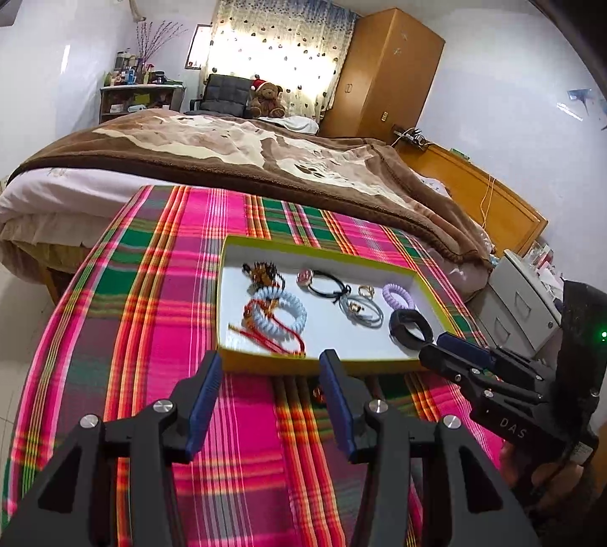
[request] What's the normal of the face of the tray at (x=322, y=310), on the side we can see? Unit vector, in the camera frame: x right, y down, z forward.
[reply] x=0.33, y=-0.74, z=-0.58
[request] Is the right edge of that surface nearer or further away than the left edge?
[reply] Further away
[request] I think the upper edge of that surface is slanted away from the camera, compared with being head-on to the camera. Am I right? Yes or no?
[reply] Yes
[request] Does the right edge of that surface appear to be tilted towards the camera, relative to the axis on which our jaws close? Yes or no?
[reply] No
